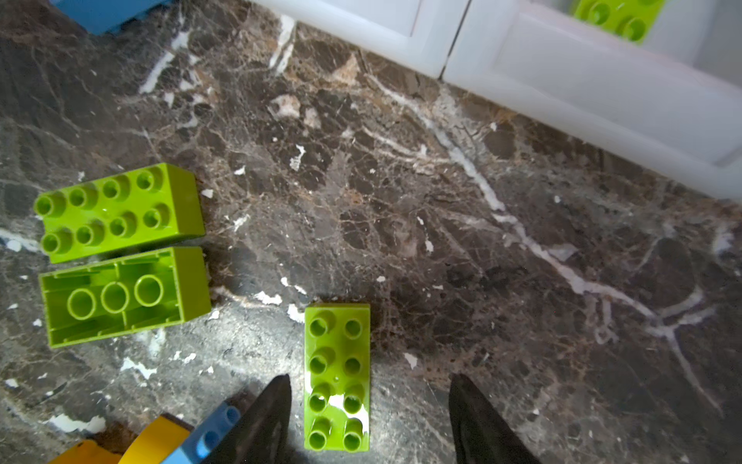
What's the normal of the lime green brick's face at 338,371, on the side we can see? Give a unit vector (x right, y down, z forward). x=-0.08, y=-0.04, z=-1.00
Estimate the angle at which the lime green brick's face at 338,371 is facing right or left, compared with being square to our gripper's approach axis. 6° left
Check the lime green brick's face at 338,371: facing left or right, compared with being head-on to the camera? left
